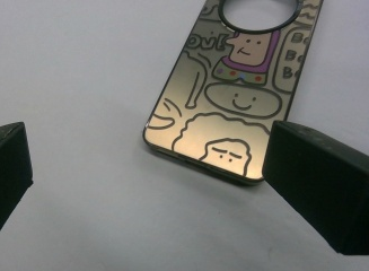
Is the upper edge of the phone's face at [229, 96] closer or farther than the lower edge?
farther

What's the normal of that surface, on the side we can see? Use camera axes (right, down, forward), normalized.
x=-0.06, y=-0.40, z=-0.91

